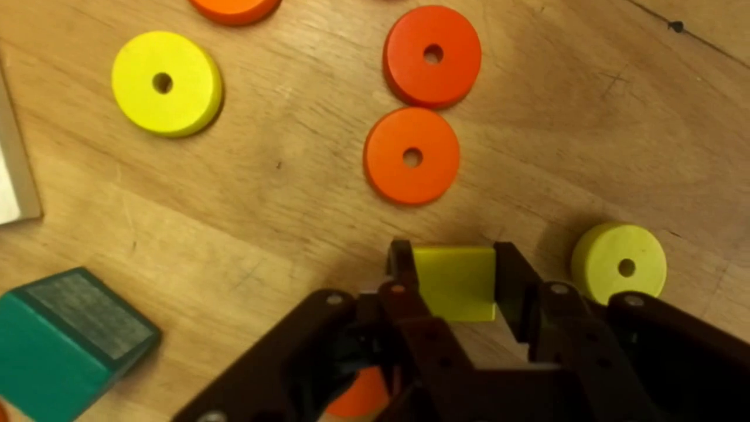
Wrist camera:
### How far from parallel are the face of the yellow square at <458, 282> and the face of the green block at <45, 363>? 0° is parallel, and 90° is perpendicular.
8°

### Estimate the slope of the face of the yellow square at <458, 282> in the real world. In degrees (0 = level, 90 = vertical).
8°

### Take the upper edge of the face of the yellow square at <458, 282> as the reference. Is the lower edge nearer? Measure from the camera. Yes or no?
No

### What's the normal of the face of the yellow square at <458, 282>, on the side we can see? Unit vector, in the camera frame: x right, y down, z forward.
(0.02, 0.19, -0.98)

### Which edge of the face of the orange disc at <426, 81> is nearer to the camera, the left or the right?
The left edge

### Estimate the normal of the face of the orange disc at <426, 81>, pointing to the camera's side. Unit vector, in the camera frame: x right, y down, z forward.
(0.07, 0.06, -1.00)

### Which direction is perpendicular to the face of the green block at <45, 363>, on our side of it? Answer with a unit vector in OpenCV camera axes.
(0.08, 0.06, -0.99)

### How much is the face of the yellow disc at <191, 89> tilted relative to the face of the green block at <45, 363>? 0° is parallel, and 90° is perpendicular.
1°

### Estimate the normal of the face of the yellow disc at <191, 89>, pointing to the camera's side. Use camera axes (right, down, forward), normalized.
(0.08, 0.07, -0.99)

